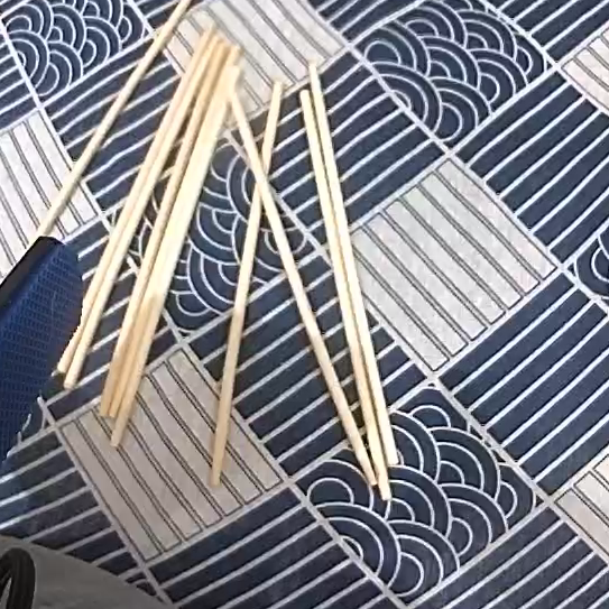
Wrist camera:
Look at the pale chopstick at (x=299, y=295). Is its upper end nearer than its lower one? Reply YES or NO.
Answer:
NO
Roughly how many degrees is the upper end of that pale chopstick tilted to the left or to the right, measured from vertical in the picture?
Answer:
20° to the left
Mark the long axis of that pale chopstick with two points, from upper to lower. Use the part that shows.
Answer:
(x=234, y=98) and (x=372, y=486)
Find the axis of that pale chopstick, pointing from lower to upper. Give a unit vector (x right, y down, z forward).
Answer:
x=-0.32, y=-0.93, z=0.19
